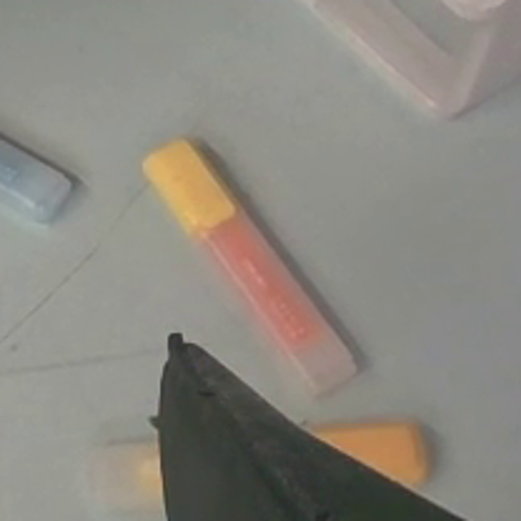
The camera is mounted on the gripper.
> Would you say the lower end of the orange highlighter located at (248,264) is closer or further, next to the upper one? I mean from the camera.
closer
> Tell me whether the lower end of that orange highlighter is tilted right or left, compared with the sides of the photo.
right
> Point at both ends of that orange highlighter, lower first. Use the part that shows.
(341,383) and (157,149)
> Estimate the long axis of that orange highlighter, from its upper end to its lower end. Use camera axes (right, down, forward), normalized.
[0.59, 0.76, -0.26]
